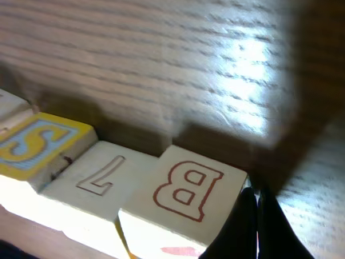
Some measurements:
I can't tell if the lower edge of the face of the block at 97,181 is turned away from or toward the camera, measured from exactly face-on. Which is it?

Toward the camera

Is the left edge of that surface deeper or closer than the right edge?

Deeper

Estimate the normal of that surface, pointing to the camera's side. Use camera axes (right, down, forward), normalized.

(-0.15, -0.69, -0.71)

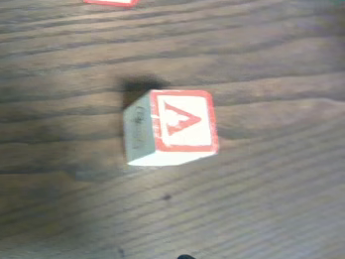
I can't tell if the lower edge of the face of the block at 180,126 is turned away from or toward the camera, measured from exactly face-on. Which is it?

Toward the camera

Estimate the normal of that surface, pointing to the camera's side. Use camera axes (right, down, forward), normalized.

(0.53, -0.24, -0.82)

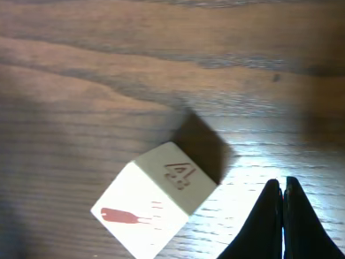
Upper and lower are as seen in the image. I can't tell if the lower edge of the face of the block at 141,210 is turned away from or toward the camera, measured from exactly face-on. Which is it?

Away from the camera

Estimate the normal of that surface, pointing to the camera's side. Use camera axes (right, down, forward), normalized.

(-0.49, 0.20, -0.85)

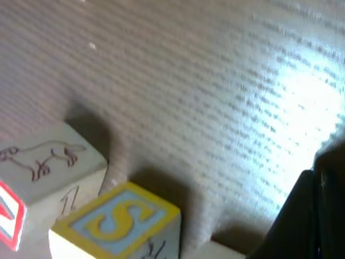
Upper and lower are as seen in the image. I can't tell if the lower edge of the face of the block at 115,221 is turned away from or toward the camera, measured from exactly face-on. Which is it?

Toward the camera

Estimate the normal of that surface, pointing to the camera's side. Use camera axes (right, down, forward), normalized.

(0.15, -0.80, -0.58)

